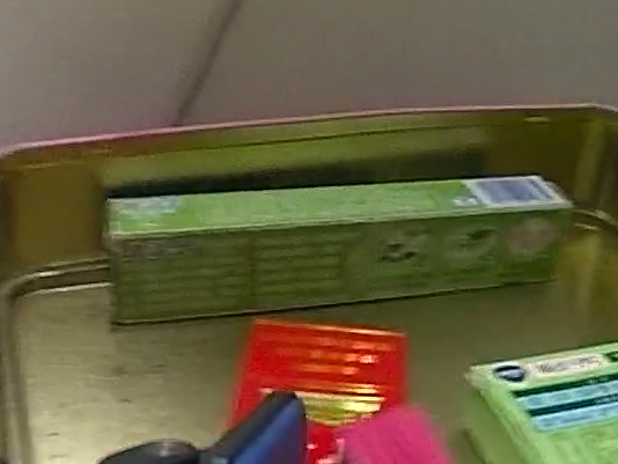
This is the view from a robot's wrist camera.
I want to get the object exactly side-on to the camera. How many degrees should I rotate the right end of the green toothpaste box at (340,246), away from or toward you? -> turn it 18 degrees toward me
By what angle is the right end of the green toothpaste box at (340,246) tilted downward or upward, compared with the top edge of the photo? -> 6 degrees up
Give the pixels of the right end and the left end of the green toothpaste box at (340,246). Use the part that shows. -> (574,219) and (107,272)
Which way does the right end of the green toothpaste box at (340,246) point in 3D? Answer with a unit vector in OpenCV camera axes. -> (0.96, -0.10, 0.26)
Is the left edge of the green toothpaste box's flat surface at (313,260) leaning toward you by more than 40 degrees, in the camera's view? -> no
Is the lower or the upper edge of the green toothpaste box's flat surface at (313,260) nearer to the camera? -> upper
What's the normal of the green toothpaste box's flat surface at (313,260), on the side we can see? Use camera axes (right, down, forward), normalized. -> (0.27, 0.35, -0.90)
